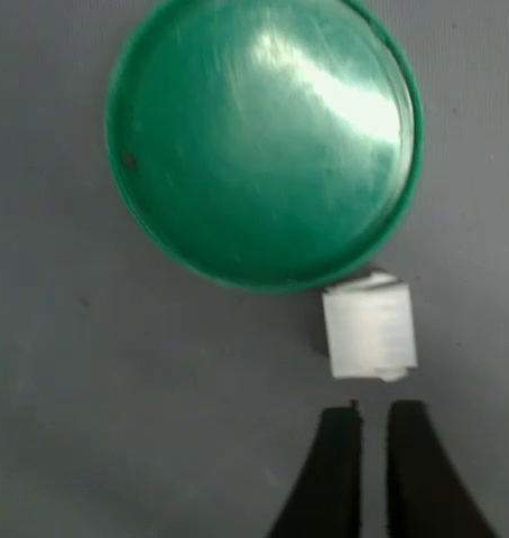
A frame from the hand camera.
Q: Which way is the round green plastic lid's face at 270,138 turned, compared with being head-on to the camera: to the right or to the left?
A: Left.
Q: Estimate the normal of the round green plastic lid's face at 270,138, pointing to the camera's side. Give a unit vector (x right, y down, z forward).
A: (-0.18, 0.16, -0.97)
